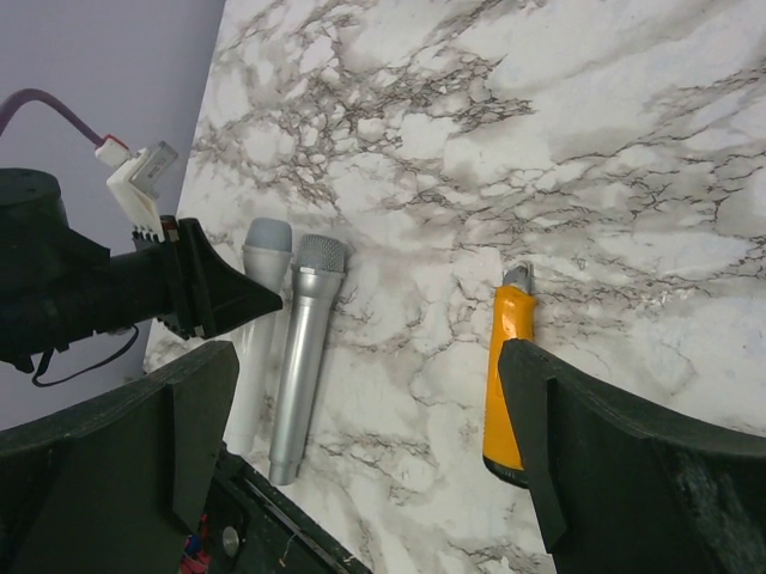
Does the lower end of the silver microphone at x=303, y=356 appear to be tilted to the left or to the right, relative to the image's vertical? Left
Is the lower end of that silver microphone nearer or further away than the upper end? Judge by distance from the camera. Further away
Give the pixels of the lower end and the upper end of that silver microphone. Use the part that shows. x=280, y=485 and x=325, y=236
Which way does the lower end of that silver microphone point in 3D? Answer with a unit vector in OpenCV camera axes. x=-0.20, y=0.97, z=0.11
